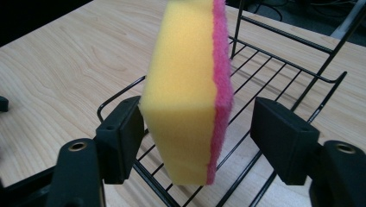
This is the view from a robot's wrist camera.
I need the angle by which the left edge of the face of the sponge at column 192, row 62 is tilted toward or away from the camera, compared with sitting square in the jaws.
Away by 6°.
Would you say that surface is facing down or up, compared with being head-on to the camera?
Up.
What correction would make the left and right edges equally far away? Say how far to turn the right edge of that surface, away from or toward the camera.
Turn it away from the camera by 6°.
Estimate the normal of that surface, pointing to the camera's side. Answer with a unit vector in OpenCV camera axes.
x=-0.10, y=-0.56, z=-0.82
